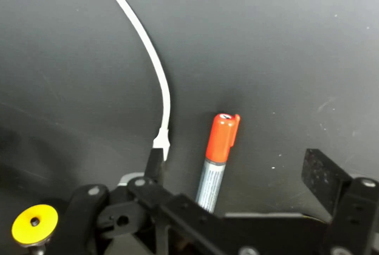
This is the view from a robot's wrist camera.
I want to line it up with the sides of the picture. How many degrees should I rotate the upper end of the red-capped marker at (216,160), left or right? Turn it left by 15 deg
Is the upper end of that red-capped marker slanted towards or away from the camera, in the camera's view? Towards
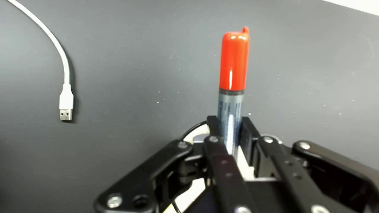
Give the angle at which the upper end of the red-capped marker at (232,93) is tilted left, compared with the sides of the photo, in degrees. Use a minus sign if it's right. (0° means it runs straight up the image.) -4
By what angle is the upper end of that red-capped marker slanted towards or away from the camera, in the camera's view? Towards by 16 deg
